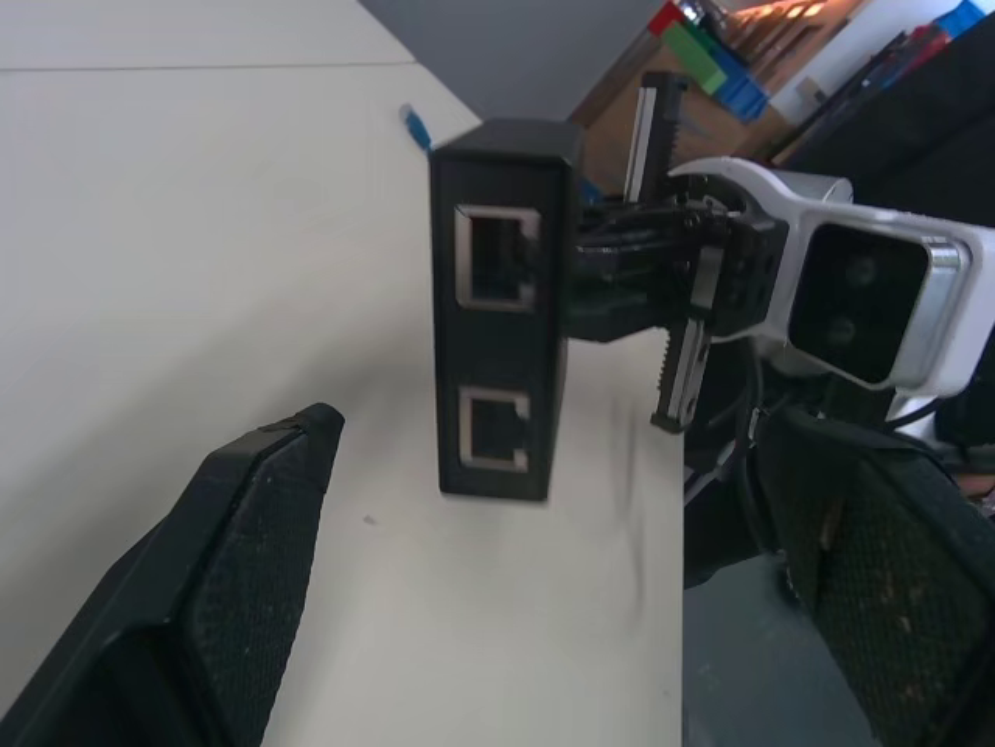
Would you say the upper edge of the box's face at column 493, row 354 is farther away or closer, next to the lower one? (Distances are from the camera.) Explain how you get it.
Normal (right, down, forward): (-0.09, 0.40, -0.91)
Result: closer
